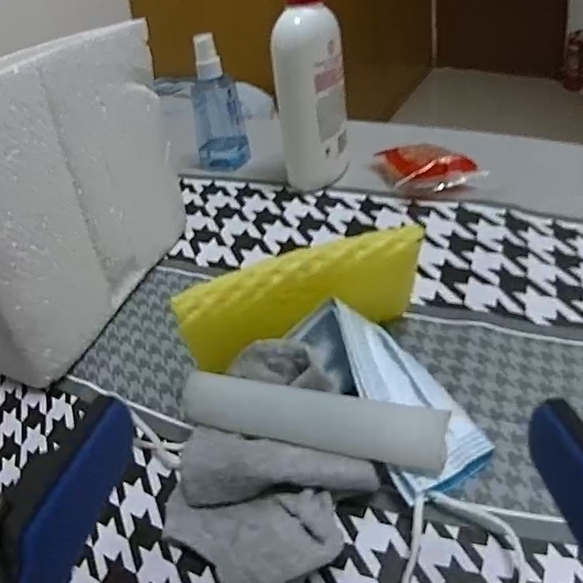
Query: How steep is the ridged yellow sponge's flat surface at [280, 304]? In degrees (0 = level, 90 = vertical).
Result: 88 deg.
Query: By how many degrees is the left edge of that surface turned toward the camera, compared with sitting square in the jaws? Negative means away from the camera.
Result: 21
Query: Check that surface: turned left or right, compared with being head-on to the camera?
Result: Right.
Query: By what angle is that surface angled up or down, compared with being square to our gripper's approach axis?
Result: Down by 22 deg.
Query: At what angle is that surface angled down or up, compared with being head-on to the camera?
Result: Down by 40 deg.
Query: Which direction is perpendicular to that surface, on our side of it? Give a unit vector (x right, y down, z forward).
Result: x=0.30, y=0.60, z=-0.74
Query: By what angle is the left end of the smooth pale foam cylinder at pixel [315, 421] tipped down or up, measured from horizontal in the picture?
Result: Up by 12 deg.
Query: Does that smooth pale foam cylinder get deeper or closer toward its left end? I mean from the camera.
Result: Deeper.
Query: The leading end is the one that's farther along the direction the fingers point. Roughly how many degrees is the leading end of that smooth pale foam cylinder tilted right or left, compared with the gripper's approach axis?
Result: Left by 73 deg.
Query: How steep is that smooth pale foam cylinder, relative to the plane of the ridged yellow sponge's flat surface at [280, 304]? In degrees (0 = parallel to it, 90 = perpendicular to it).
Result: 38 deg.
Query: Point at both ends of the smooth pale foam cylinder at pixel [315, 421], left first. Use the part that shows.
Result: [183, 389] and [448, 445]
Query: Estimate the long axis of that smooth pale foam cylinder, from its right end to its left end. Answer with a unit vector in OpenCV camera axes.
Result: x=-0.93, y=-0.14, z=0.34
